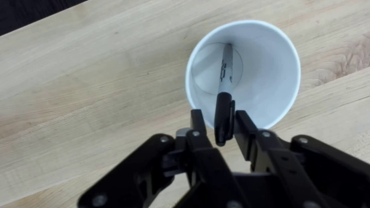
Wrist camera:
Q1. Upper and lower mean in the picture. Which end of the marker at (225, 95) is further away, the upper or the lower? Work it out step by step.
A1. Ends: upper (227, 44); lower (223, 146)
Axis, lower to upper (right, down, forward): x=0.14, y=-0.74, z=0.65
Result: upper

